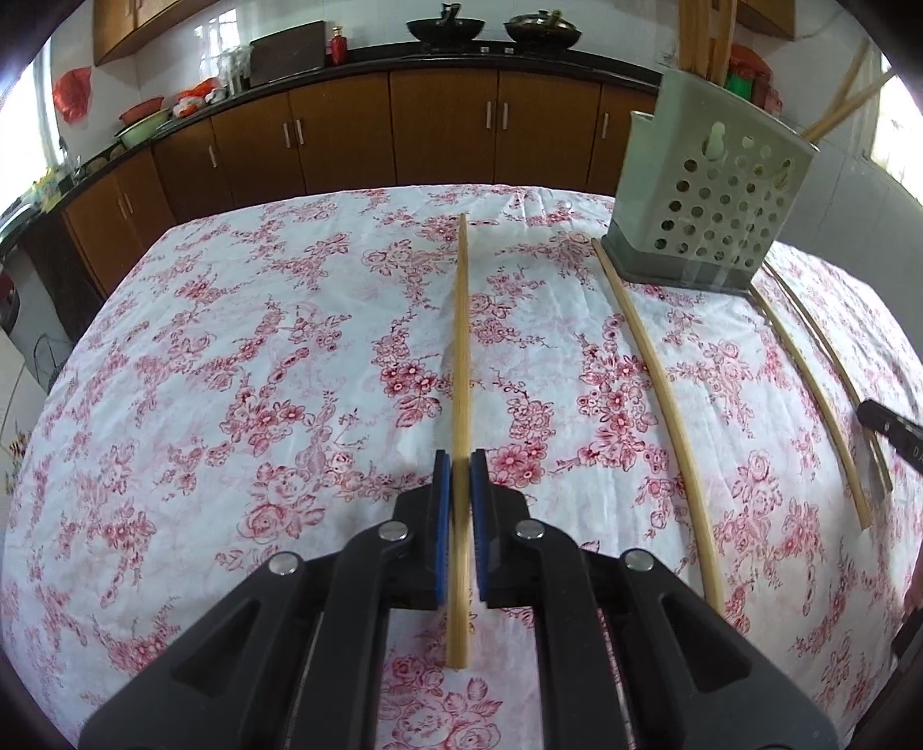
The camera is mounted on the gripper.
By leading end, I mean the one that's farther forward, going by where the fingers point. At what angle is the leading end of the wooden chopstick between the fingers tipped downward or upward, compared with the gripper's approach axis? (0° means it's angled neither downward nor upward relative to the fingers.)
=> 36° upward
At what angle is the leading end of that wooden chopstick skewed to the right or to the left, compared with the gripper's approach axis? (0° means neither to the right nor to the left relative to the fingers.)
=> 1° to the right
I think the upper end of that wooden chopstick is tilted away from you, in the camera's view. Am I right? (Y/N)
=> Y
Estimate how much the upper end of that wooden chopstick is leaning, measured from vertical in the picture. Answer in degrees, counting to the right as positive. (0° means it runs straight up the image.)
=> 0
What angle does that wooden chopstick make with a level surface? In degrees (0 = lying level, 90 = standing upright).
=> 0°
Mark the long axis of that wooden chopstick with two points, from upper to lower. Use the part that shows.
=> column 462, row 213 and column 459, row 669
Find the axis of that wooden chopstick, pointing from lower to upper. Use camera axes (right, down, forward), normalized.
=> x=0.01, y=-0.78, z=0.63
